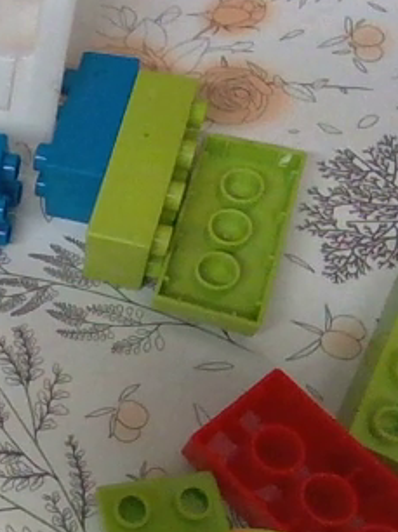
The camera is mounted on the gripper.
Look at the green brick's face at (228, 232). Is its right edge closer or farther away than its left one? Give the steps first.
Normal (right, down, forward): [0.17, -0.42, -0.89]
Result: farther away
